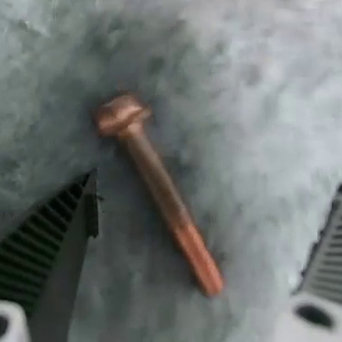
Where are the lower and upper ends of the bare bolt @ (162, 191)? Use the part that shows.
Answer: (219, 293) and (112, 99)
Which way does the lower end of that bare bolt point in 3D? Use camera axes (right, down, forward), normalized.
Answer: (0.46, 0.85, 0.24)
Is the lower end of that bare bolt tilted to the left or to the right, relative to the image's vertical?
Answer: right
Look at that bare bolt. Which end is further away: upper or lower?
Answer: the lower end
